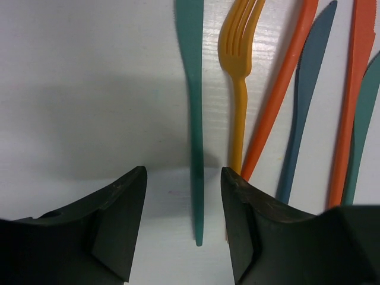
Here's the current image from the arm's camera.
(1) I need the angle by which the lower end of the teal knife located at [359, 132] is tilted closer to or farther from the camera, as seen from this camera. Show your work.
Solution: Ends: lower [347, 205]; upper [373, 54]
Axis, upper to lower (right, down, forward): [0.15, 0.90, 0.41]
Result: 24 deg farther.
